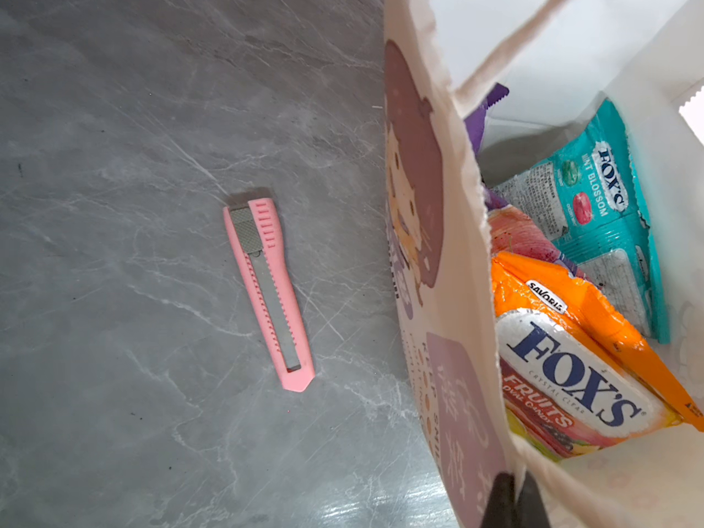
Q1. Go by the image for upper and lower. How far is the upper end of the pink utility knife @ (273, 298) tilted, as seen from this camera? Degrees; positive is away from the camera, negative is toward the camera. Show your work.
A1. Ends: upper (244, 200); lower (301, 391)
Axis, lower to upper (right, down, forward): [-0.25, -0.97, 0.03]
Result: 0

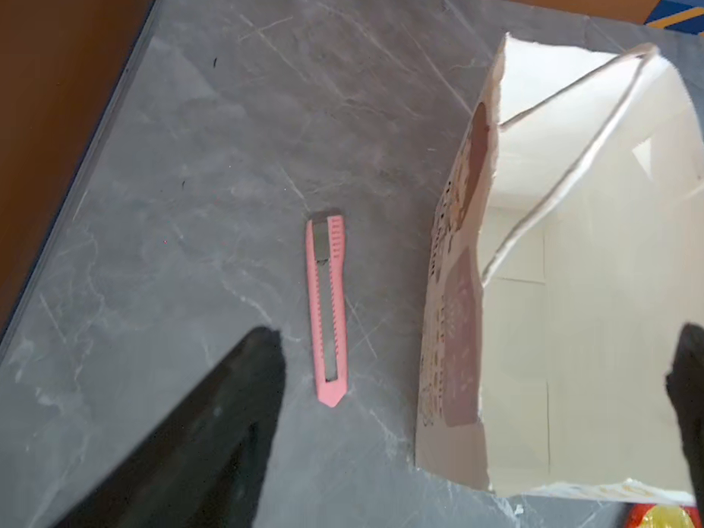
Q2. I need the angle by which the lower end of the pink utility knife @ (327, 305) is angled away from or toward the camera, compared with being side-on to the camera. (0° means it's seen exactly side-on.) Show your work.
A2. Ends: lower (333, 406); upper (322, 215)
Axis, upper to lower (right, down, forward): [0.13, 0.98, -0.17]
Result: 7 degrees toward

